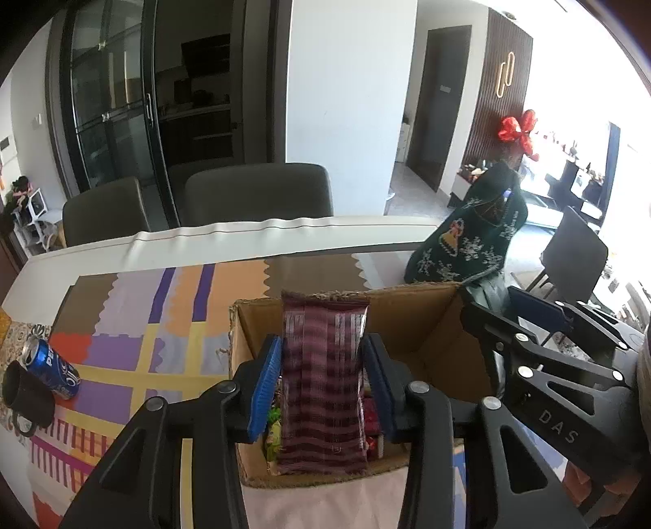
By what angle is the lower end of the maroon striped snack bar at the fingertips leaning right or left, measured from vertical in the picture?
left by 1°
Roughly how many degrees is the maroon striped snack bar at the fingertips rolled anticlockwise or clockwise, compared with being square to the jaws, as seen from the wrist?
clockwise by 1°
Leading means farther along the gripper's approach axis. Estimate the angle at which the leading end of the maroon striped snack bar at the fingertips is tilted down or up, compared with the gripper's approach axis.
up by 51°
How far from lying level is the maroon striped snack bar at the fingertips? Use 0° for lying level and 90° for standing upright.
22°
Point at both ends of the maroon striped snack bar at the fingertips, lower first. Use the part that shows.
(321, 474) and (323, 293)
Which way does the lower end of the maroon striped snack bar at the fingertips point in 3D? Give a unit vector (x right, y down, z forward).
(-0.01, 0.89, -0.45)
